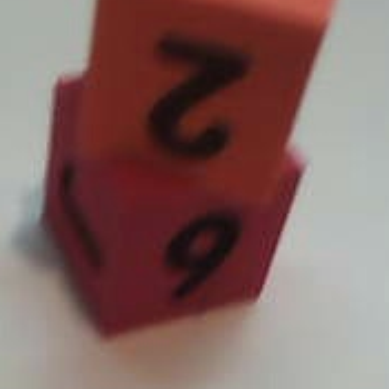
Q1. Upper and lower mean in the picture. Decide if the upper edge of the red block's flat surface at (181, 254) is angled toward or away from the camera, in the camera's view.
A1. toward

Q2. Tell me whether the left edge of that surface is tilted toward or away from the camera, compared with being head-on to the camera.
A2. toward

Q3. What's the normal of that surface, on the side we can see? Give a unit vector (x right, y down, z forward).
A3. [0.35, 0.67, -0.66]

